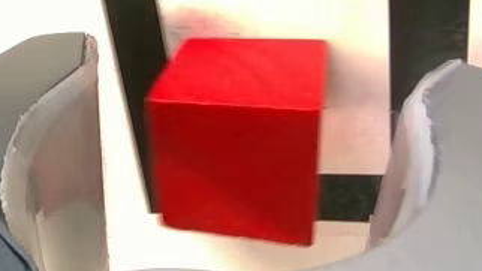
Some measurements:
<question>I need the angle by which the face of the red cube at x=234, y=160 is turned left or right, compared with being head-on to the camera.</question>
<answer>Left by 13°.</answer>
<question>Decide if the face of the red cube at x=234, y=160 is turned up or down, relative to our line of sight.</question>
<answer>Down.</answer>
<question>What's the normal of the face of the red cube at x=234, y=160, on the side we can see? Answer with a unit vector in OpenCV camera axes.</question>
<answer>x=-0.18, y=0.50, z=-0.85</answer>
